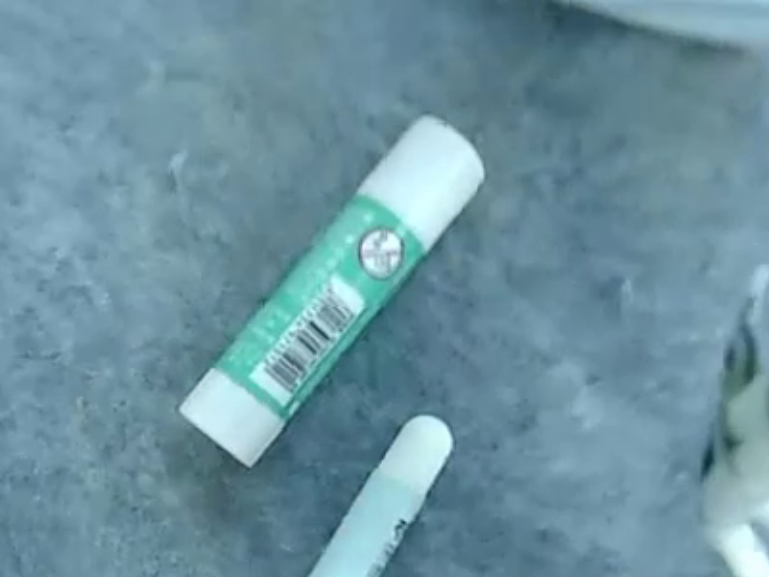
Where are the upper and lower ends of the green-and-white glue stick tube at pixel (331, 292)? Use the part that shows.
(463, 138) and (208, 435)
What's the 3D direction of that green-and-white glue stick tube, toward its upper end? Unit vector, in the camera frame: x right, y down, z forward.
x=0.62, y=-0.72, z=0.30
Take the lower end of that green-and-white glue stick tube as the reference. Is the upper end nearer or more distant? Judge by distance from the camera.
More distant.
